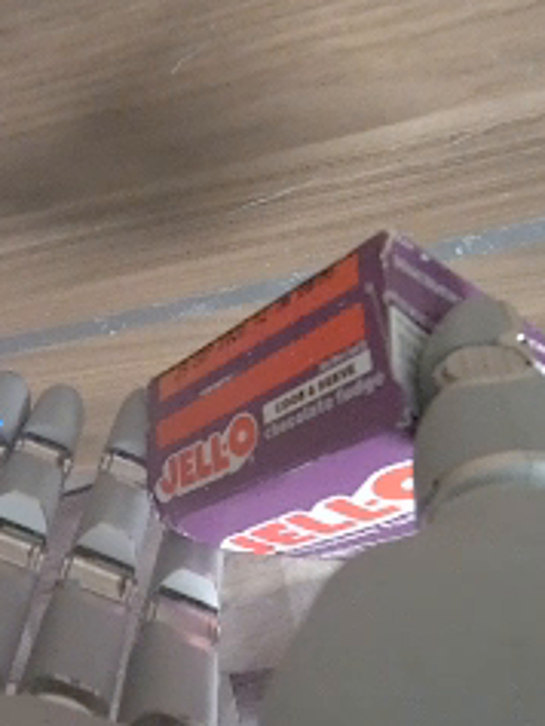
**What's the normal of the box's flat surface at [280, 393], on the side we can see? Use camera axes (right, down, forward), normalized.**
x=-0.65, y=-0.35, z=-0.68

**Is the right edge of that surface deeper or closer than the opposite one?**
closer

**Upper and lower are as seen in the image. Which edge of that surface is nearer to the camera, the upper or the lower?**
lower

